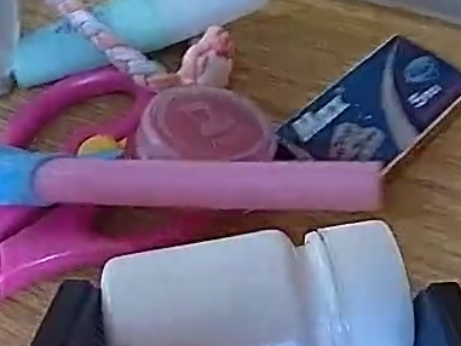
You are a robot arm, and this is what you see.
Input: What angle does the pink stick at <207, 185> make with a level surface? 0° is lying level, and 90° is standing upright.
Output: 8 degrees
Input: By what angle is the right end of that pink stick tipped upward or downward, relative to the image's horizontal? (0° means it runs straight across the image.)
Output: down by 2 degrees
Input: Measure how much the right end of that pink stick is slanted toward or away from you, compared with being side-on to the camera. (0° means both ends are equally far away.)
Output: toward by 23 degrees
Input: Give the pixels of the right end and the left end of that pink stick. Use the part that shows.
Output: <381, 190> and <33, 177>
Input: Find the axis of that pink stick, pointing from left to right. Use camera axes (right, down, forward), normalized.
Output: x=0.94, y=0.03, z=-0.34
